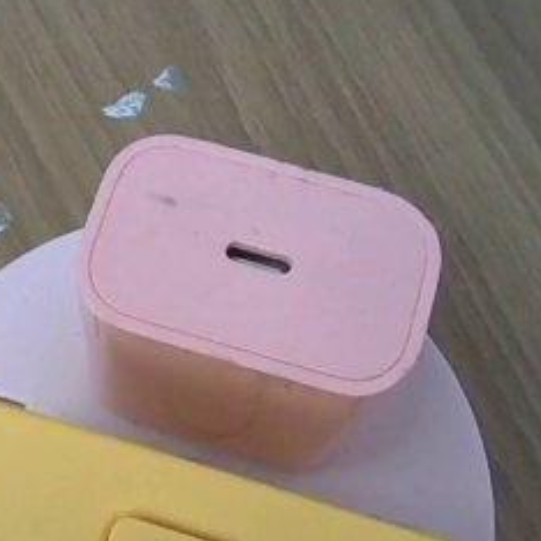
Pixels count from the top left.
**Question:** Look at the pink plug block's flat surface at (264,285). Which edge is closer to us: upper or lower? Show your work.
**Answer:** Normal (right, down, forward): [0.12, -0.38, -0.92]
Result: the lower edge

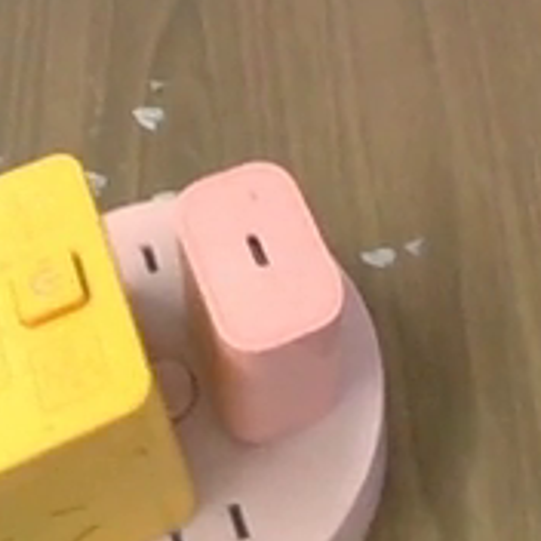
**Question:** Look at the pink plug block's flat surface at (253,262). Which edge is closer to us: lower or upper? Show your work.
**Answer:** Normal (right, down, forward): [-0.05, -0.50, -0.86]
Result: the lower edge

